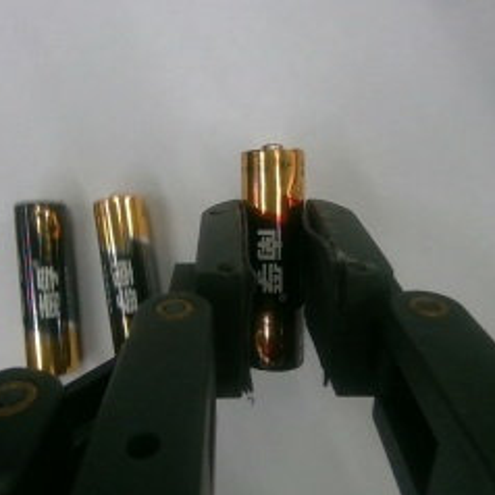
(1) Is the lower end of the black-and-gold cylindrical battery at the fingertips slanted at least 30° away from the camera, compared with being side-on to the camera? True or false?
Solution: False.
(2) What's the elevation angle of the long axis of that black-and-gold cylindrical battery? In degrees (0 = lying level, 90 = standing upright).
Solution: 10°.
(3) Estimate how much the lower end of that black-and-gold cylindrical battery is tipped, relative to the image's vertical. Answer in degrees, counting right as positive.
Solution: 2
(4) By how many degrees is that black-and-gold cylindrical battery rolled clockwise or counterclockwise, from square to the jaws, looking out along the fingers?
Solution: Counterclockwise by 3°.
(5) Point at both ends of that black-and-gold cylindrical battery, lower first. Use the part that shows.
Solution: <279, 369> and <271, 144>
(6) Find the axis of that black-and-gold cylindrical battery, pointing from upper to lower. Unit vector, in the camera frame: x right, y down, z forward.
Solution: x=0.04, y=0.98, z=0.19
